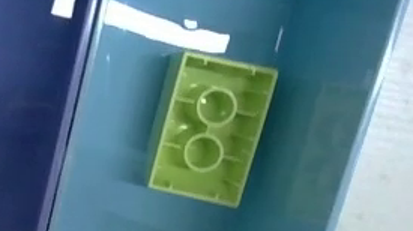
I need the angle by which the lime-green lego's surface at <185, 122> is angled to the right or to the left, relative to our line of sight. 9 degrees to the right
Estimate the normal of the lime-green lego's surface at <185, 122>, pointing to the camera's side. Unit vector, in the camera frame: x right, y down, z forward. (0.18, 0.01, -0.98)
